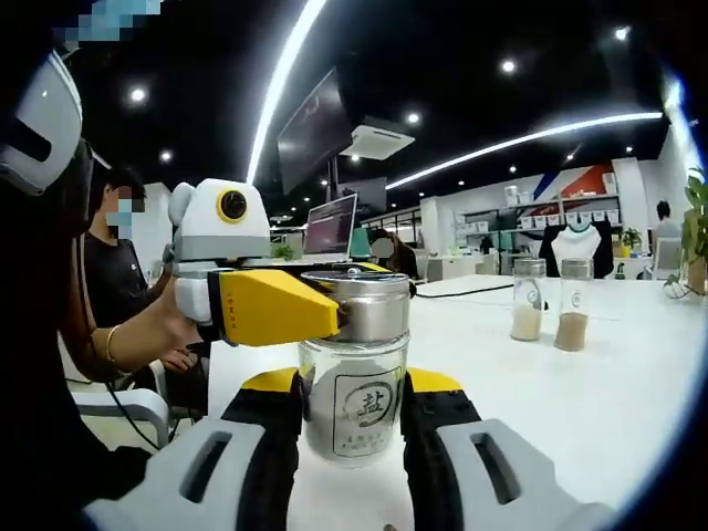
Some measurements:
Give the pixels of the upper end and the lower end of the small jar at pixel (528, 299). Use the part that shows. (527, 259) and (525, 340)
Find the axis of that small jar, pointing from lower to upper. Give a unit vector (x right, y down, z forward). (-0.09, -1.00, -0.02)
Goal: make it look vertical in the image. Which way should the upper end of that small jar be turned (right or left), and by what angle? turn it left by 1°
